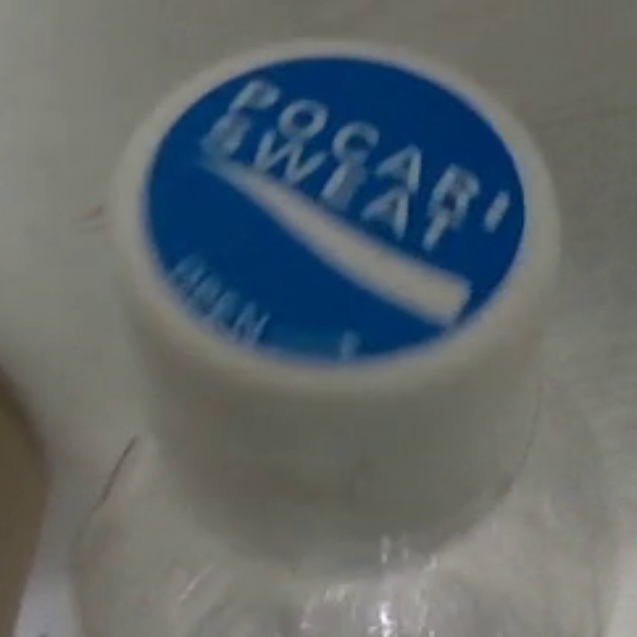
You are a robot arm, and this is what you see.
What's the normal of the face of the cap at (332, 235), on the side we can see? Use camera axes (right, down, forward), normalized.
(-0.17, -0.54, -0.83)

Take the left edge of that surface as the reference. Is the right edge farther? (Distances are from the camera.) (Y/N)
N

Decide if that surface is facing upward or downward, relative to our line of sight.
upward

